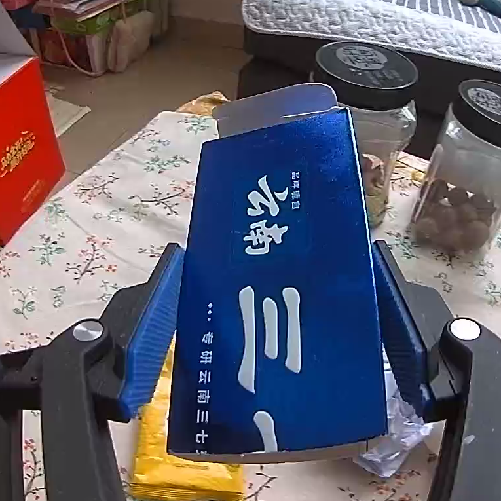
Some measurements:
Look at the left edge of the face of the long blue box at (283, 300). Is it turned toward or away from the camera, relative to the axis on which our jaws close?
away from the camera
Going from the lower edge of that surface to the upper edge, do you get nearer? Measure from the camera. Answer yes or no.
no
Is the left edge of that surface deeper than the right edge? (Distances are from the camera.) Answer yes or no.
yes
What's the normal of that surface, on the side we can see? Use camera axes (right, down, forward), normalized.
(-0.32, -0.45, -0.83)
